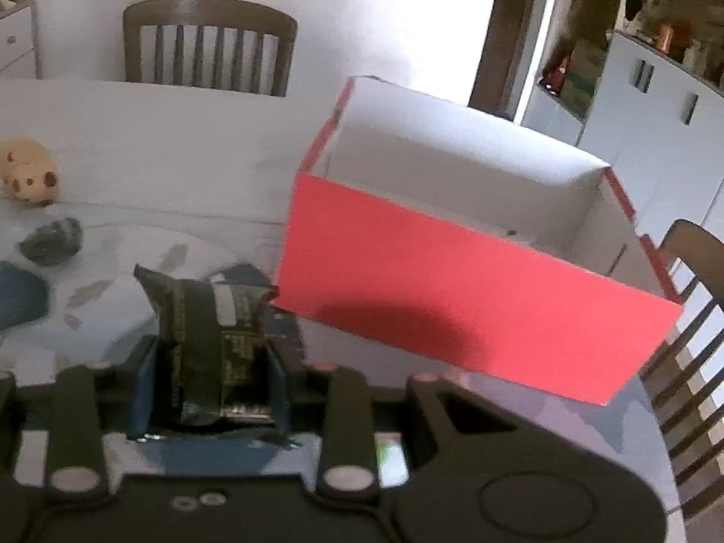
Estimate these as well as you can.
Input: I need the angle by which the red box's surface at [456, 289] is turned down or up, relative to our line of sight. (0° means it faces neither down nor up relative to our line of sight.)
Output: down by 43°
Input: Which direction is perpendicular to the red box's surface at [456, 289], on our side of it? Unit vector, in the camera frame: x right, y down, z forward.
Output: (-0.18, 0.65, -0.74)
